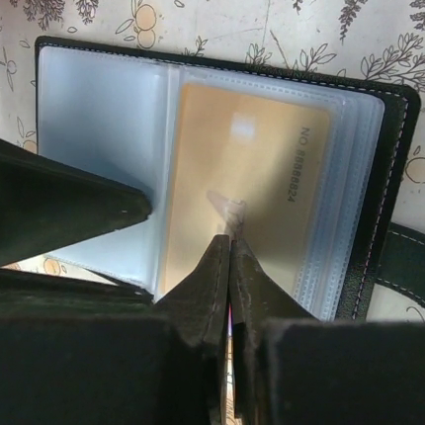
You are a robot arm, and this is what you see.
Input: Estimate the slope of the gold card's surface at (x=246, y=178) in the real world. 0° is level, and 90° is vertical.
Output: 1°.
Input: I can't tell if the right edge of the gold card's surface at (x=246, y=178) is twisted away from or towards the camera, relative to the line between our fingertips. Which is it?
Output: Towards.
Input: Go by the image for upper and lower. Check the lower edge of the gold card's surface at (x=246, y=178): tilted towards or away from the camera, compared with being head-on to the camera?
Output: Away.
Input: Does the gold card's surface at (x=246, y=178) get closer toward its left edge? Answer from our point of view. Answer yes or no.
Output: No.
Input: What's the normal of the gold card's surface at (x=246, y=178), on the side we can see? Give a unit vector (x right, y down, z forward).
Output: (-0.50, 0.22, -0.84)
